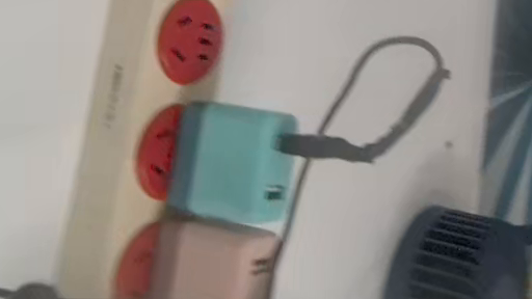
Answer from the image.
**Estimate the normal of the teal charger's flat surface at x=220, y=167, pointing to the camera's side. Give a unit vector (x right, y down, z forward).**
[-0.53, 0.02, -0.85]

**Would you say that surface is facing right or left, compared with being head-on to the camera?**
left

